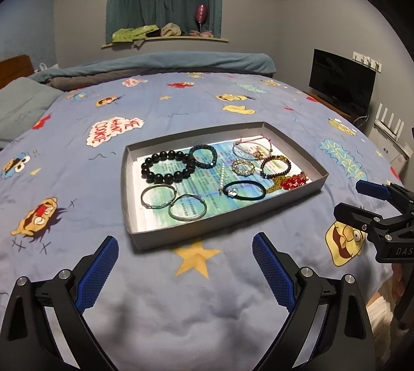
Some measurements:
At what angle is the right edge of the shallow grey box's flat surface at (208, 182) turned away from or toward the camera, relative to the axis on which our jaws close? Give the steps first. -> Normal (right, down, forward): x=0.03, y=-0.72, z=-0.69
Line between the fingertips: x=0.99, y=0.01, z=0.13
Result: toward the camera by 4°
